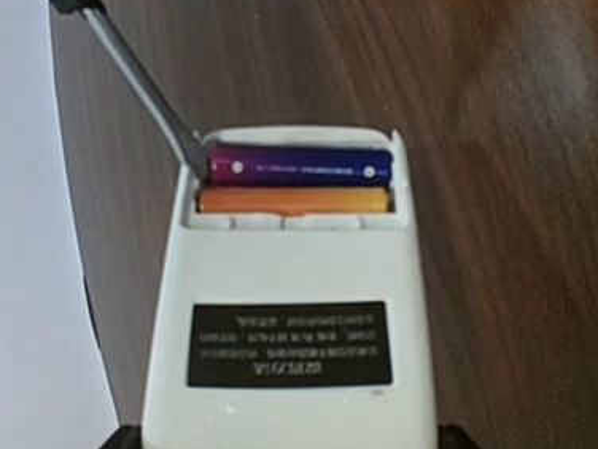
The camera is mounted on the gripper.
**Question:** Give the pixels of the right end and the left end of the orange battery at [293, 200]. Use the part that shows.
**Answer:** [387, 201] and [199, 199]

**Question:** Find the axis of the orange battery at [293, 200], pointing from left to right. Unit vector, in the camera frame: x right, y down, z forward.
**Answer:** (1.00, 0.01, 0.01)

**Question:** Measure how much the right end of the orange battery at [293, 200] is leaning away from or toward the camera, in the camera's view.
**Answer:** 0°

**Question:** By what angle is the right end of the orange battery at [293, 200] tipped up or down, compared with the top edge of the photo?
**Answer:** 1° down

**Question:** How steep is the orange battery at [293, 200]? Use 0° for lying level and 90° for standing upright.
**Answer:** 53°

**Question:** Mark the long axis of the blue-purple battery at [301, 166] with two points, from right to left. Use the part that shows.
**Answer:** [391, 169] and [210, 164]

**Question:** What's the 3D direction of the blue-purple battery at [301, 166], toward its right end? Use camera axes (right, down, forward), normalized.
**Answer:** (1.00, 0.03, 0.02)

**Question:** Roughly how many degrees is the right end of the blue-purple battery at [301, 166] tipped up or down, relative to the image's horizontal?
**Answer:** 2° down

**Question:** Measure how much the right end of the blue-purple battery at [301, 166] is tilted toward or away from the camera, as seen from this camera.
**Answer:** 1° away

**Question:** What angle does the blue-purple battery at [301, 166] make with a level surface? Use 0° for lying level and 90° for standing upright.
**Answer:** 54°

